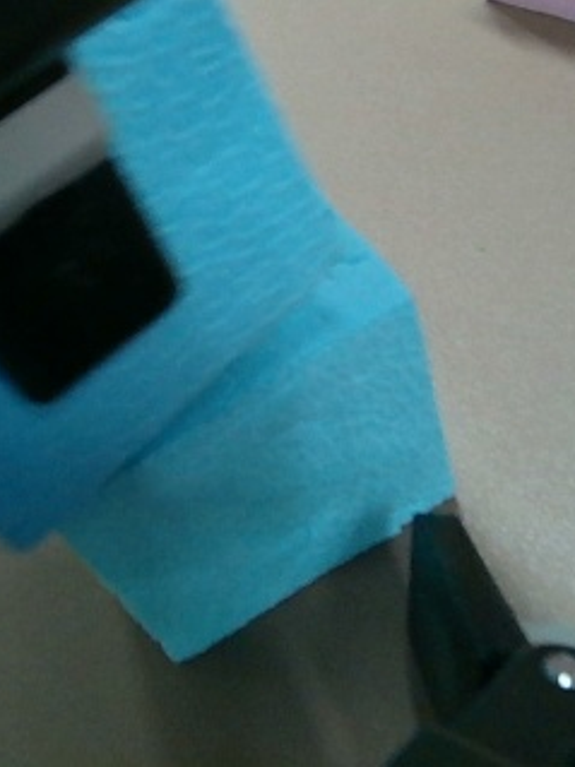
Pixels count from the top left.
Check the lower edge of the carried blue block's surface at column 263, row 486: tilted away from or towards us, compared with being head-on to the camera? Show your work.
Normal (right, down, forward): (0.46, 0.68, -0.57)
Result: away from us
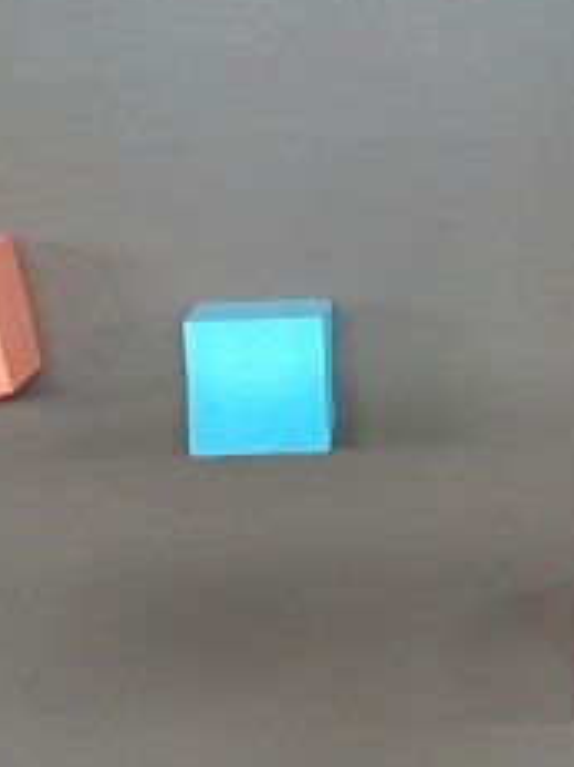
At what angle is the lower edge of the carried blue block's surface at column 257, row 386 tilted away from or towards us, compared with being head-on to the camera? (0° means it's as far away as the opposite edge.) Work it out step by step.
Normal (right, down, forward): (-0.03, 0.23, -0.97)
Result: 13° away from us
